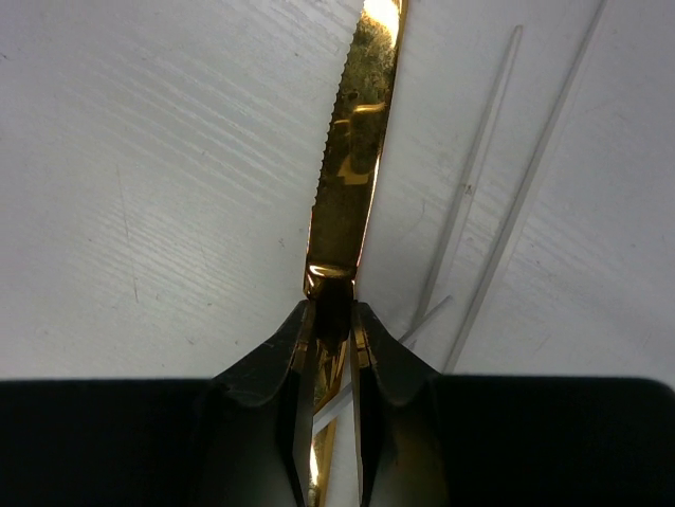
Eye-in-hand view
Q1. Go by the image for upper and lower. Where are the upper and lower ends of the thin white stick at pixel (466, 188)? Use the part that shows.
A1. (521, 26) and (417, 327)

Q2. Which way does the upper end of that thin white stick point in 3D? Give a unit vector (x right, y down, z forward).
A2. (0.26, -0.93, -0.25)

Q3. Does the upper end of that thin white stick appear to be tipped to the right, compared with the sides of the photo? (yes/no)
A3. yes

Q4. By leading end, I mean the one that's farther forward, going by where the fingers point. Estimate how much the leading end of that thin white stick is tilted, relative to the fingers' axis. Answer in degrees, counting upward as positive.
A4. 56

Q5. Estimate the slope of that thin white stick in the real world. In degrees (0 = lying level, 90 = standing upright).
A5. 0 deg

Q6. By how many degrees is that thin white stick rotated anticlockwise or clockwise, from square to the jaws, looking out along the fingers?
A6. clockwise by 19 deg

